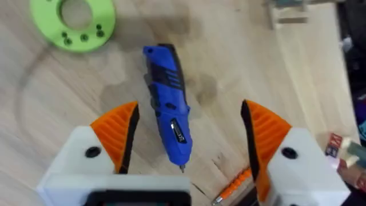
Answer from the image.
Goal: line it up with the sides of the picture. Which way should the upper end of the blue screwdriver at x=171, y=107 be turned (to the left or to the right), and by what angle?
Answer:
Turn it 10 degrees to the right.
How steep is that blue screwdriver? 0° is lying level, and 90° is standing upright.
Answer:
7 degrees.
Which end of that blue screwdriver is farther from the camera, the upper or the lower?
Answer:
The lower end.
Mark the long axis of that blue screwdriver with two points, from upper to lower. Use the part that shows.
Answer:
x=159, y=44 and x=182, y=172
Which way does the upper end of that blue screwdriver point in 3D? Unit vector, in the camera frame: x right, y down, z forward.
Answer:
[-0.12, -0.85, -0.51]
